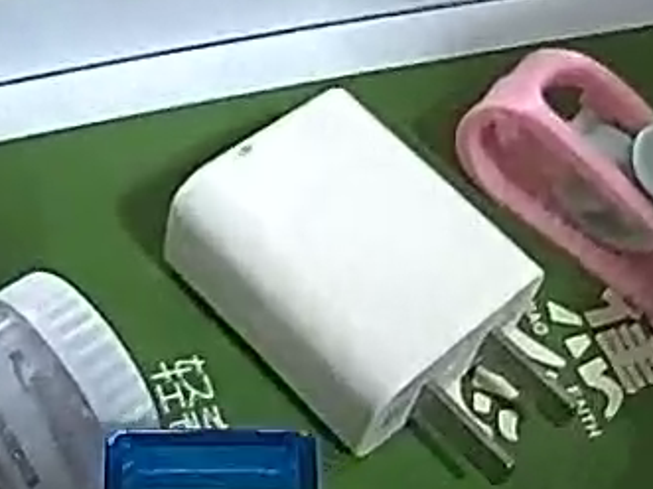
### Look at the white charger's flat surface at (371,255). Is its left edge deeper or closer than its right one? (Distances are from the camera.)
closer

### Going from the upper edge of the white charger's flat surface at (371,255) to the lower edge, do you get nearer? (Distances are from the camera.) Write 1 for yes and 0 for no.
1

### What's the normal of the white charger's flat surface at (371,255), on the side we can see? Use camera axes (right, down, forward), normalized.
(0.17, -0.53, -0.83)

